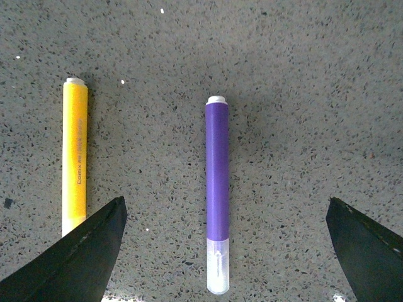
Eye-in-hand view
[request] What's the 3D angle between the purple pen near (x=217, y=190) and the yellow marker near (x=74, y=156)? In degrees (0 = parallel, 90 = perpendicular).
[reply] 1 degree
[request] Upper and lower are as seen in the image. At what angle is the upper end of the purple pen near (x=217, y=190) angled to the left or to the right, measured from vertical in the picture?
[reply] 1 degree to the left
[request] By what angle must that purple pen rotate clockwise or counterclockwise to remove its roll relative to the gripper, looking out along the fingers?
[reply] turn it 2 degrees clockwise
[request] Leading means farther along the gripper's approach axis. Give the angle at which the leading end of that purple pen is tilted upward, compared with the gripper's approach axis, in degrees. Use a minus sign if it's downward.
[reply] 57
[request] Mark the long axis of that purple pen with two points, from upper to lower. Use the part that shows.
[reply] (x=216, y=96) and (x=218, y=294)
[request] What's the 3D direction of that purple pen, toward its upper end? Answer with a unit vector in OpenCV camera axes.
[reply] [-0.01, -1.00, 0.06]
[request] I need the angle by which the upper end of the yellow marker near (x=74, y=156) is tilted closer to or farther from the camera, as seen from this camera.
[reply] 1 degree farther from the camera
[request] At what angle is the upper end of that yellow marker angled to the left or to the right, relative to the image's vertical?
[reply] 0 degrees
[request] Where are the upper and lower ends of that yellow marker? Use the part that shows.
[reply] (x=75, y=77) and (x=74, y=234)
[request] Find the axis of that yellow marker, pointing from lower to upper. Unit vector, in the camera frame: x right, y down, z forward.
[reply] [-0.01, -1.00, 0.04]
